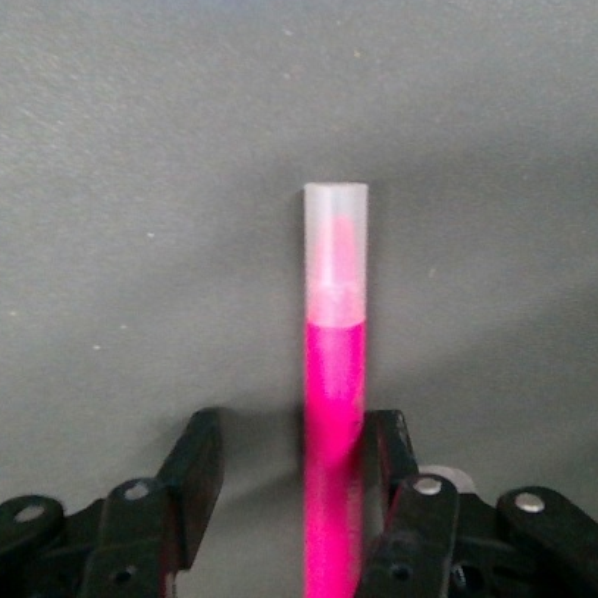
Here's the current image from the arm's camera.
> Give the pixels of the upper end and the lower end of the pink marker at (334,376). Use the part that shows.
(339,184) and (329,597)
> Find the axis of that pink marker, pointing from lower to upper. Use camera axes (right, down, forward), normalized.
[0.01, -0.97, -0.23]
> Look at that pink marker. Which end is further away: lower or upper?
Lower
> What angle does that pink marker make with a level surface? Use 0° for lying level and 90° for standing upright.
1 degree
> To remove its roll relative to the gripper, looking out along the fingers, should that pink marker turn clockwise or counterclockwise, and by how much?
Turn it counterclockwise by 2 degrees
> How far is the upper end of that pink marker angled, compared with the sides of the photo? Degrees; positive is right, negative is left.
1
